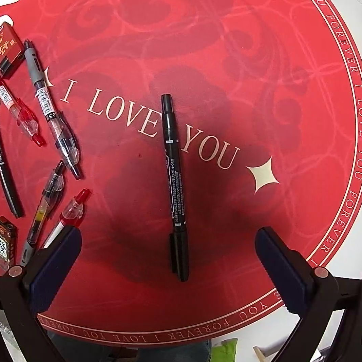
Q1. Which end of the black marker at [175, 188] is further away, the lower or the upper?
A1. lower

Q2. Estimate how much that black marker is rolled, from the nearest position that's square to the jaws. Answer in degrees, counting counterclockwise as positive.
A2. 5

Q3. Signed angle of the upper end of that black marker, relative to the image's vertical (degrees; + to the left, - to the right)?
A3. 5

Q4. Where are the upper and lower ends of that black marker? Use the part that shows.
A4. [167, 93] and [182, 281]

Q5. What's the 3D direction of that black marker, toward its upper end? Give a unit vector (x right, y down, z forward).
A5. (-0.08, -0.98, -0.18)

